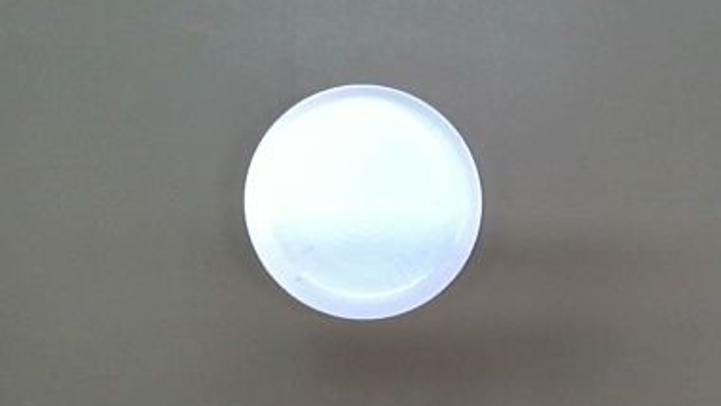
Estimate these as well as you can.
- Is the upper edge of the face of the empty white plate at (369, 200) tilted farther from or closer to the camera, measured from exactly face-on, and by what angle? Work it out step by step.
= Normal (right, down, forward): x=-0.05, y=0.13, z=-0.99
Result: 7° closer
